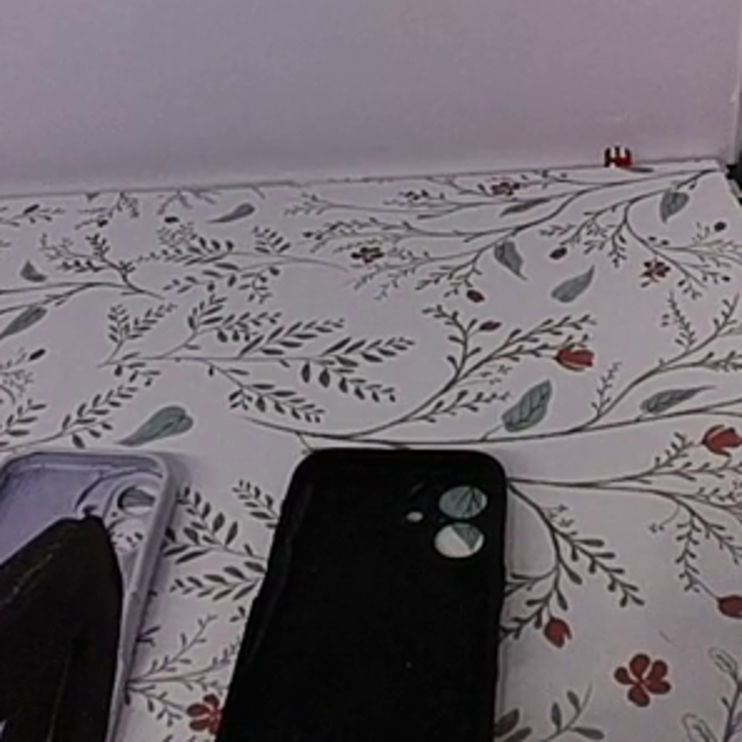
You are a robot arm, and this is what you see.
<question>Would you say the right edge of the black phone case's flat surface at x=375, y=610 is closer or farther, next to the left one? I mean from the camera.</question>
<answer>Closer.</answer>
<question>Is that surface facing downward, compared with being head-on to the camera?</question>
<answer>No.</answer>
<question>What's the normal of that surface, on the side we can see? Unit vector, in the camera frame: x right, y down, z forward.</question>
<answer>(-0.11, -0.74, -0.66)</answer>
